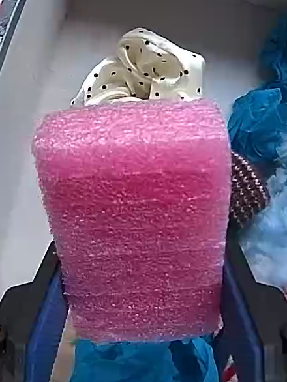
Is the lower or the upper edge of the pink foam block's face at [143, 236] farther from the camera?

lower

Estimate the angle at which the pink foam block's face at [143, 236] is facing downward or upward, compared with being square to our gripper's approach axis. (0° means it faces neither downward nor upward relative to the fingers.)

12 degrees down

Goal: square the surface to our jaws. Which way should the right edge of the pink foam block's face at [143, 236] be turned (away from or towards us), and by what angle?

turn it 2 degrees towards us

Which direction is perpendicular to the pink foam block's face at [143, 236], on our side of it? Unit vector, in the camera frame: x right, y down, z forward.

x=0.04, y=0.54, z=-0.84

